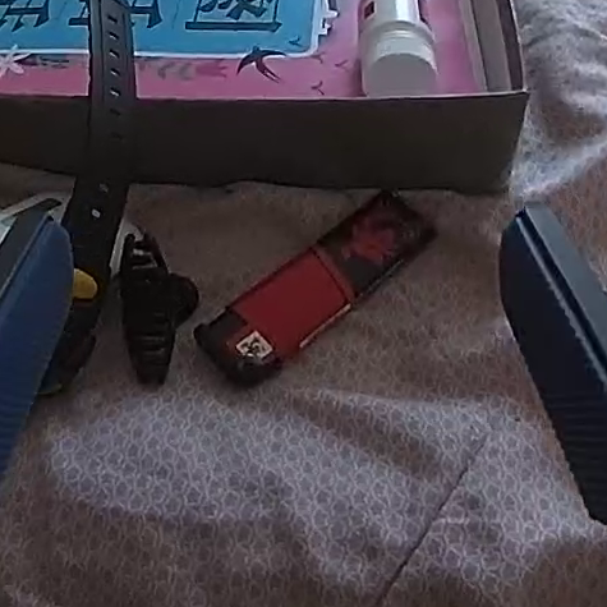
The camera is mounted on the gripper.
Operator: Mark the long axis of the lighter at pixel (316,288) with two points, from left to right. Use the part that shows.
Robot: (214,367) and (415,205)
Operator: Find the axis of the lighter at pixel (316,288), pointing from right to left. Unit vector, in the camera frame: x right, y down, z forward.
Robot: x=-0.72, y=0.59, z=-0.37
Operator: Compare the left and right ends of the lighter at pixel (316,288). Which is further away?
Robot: right
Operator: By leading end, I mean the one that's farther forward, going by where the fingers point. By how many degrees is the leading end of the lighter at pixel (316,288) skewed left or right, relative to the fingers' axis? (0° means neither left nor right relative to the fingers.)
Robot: 49° right
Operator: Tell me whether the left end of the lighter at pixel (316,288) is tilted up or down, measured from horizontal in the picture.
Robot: down
